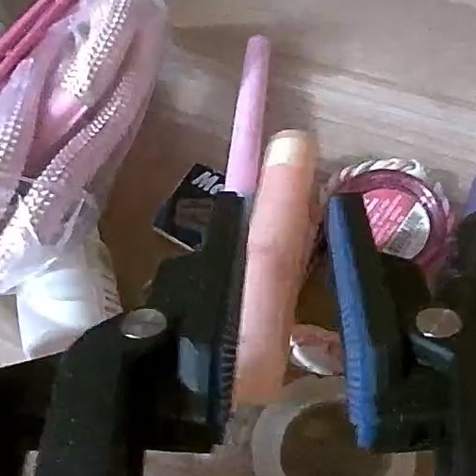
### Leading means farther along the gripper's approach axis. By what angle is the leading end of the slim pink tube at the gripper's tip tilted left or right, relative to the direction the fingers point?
right by 6°

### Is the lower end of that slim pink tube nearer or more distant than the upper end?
nearer

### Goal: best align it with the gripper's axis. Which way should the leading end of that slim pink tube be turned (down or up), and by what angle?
turn it down by 22°

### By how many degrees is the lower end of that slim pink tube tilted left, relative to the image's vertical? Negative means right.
8

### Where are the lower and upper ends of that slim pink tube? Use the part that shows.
<255, 409> and <293, 130>

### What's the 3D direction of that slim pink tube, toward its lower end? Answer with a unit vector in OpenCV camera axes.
x=-0.15, y=0.79, z=-0.59

